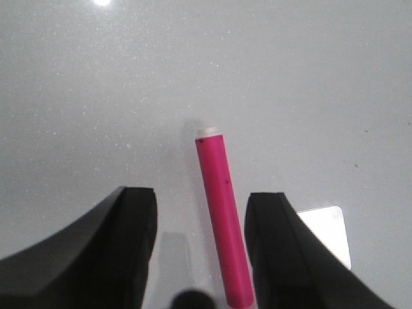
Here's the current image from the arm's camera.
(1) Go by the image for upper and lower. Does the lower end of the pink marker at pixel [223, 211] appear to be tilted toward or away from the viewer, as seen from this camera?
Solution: away from the viewer
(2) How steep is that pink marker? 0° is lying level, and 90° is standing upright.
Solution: 3 deg
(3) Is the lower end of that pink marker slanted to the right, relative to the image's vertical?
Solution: yes
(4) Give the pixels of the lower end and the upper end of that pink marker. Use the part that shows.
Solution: [242, 308] and [206, 127]
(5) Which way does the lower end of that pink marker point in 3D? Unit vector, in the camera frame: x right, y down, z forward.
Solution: [0.19, 0.98, 0.07]
